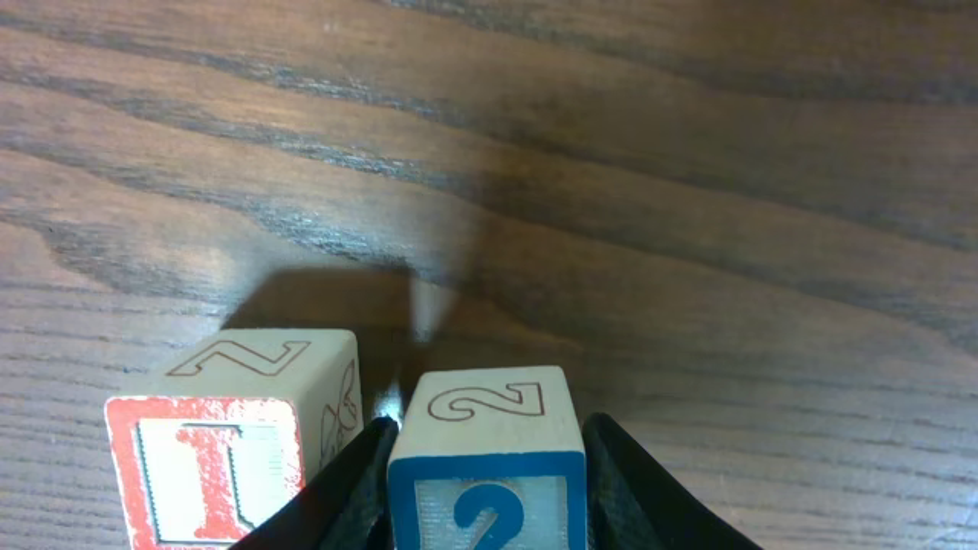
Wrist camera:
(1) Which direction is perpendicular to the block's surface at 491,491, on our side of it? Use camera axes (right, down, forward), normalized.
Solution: x=0.01, y=0.14, z=-0.99
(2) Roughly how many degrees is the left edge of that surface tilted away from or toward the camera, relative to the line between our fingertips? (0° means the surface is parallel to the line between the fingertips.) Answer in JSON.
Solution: {"direction": "none", "degrees": 0}
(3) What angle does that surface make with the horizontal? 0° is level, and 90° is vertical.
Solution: 5 degrees
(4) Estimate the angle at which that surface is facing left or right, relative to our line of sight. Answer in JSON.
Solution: {"direction": "right", "degrees": 1}
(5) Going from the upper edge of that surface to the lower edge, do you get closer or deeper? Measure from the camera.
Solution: deeper
